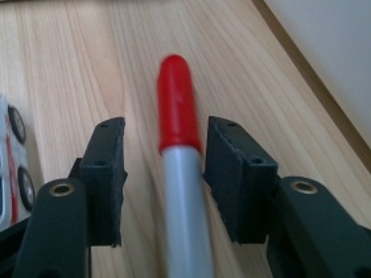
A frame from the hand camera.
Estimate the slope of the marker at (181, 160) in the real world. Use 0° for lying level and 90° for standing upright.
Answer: 1°
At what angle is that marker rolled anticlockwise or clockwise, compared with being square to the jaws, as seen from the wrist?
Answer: anticlockwise by 3°
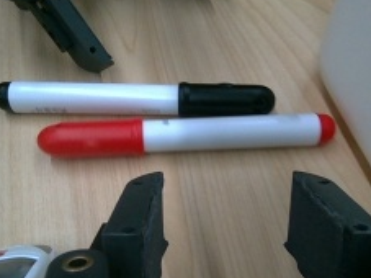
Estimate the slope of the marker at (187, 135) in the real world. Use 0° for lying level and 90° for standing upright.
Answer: 0°
